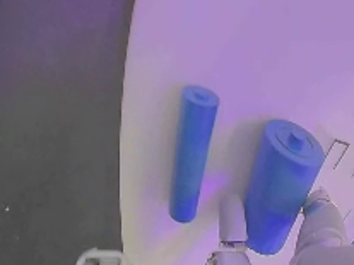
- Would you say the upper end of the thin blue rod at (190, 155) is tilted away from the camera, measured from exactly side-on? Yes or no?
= No
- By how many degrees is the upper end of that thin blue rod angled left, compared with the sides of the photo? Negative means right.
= -8
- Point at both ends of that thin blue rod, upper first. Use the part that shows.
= (201, 87) and (183, 223)
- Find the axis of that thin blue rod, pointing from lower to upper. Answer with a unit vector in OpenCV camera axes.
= x=0.10, y=-0.87, z=-0.49
